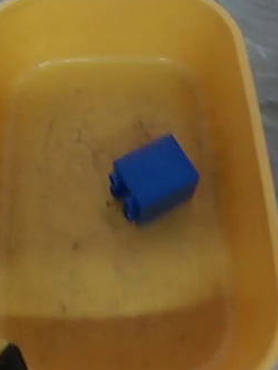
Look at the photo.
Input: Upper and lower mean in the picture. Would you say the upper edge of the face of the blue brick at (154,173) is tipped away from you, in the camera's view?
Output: Yes.
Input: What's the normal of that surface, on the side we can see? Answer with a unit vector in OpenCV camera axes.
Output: x=0.03, y=-0.37, z=-0.93
